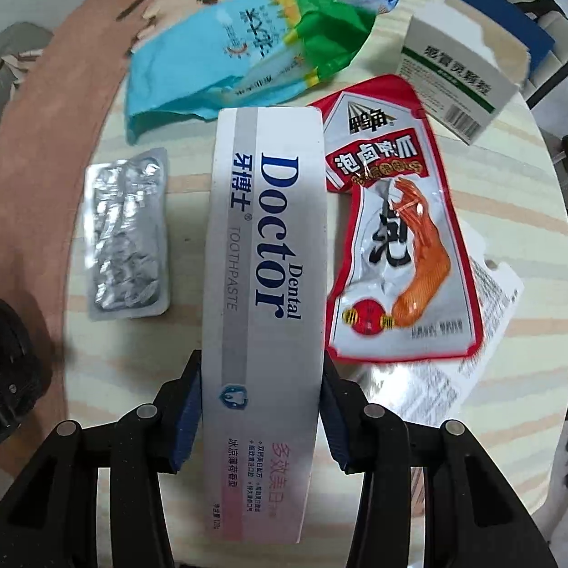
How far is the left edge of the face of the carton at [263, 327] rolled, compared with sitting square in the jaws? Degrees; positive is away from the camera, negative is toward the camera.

-3

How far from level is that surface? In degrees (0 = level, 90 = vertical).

11 deg

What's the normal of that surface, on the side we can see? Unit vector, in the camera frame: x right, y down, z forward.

(0.14, -0.04, -0.99)

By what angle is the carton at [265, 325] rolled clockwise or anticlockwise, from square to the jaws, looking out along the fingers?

4 deg clockwise

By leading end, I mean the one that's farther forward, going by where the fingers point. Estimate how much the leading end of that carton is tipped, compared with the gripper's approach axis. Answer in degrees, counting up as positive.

73

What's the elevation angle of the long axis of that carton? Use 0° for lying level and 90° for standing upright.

3 deg

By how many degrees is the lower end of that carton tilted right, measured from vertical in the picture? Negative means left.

-4

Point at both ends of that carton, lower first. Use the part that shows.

[249, 542] and [277, 105]

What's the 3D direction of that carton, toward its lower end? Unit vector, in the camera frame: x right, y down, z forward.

(-0.06, 1.00, -0.05)

